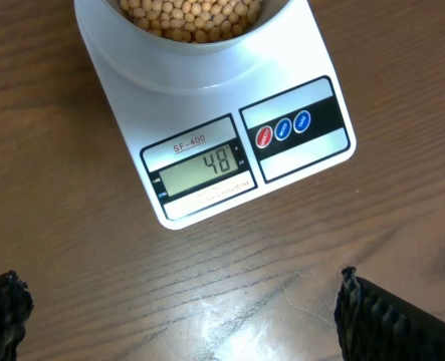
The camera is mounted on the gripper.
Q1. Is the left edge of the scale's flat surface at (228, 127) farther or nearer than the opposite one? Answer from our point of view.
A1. nearer

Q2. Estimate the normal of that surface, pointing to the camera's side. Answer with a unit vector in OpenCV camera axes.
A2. [0.19, 0.09, -0.98]

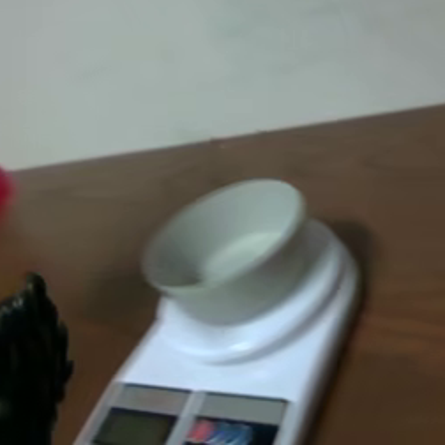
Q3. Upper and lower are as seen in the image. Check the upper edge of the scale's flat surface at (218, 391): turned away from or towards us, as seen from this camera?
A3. away from us

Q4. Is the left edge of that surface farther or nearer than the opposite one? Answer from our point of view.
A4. farther

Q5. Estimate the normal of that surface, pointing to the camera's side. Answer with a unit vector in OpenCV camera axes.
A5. [-0.46, -0.72, -0.52]

